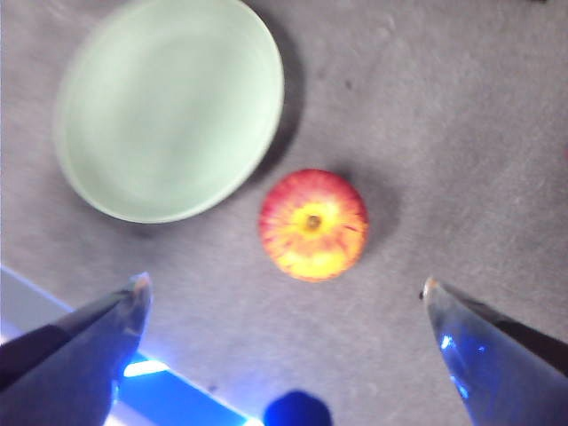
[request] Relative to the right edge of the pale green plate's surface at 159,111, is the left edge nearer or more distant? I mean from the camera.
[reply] more distant
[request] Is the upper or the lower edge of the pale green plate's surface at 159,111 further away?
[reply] upper
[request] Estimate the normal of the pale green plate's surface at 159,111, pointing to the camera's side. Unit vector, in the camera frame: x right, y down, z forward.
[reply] (-0.27, -0.18, -0.95)
